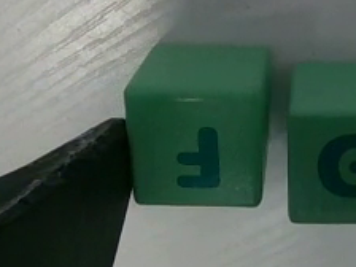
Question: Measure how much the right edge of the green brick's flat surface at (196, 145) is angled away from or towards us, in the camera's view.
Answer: Towards us by 8°

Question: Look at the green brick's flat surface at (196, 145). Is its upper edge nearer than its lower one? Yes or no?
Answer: Yes

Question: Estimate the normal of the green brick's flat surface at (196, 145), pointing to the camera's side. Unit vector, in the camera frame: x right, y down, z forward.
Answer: (-0.15, 0.45, -0.88)

